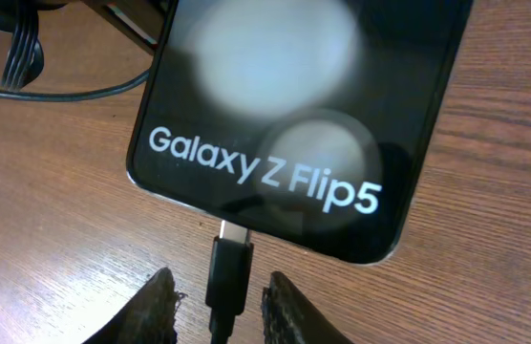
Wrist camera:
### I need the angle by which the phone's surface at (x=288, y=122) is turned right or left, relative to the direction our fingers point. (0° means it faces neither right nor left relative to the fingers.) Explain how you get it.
Normal (right, down, forward): x=-0.18, y=-0.05, z=-0.98
Fingers: x=-0.12, y=-0.42, z=0.90
Result: left by 20 deg

